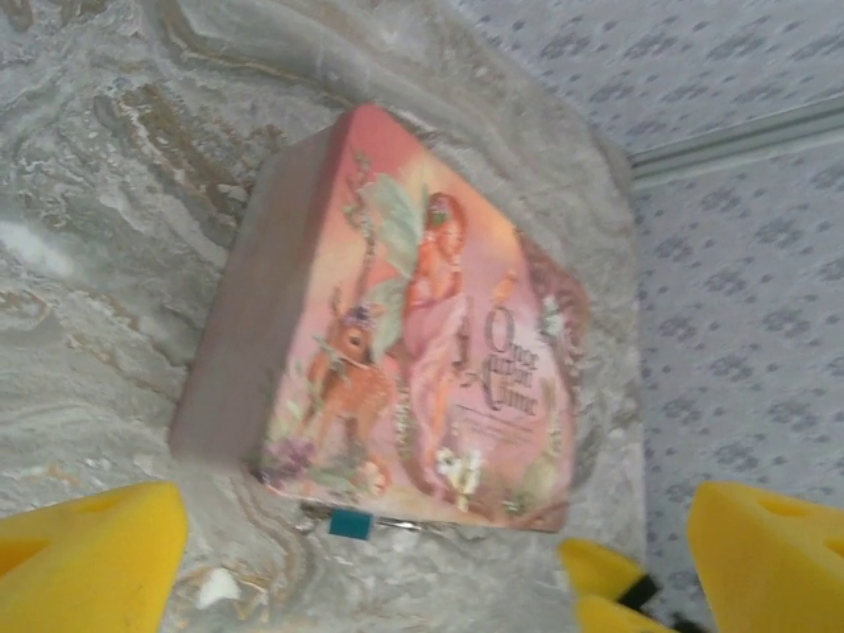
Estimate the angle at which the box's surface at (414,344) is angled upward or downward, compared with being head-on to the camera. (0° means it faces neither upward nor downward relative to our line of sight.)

Up by 2°.

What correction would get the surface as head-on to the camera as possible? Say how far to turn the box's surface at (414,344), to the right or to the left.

Turn it left by 46°.

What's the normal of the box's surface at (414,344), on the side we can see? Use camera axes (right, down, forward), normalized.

x=0.73, y=-0.06, z=-0.68

